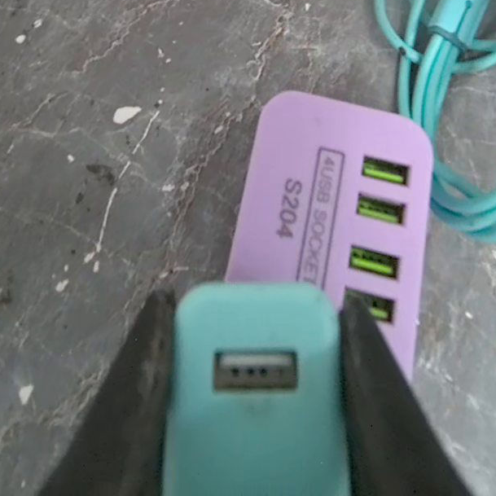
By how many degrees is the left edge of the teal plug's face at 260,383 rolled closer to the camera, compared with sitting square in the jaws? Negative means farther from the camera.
0
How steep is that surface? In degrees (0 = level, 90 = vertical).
3°.
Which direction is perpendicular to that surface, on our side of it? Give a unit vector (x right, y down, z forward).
(-0.01, 0.04, -1.00)
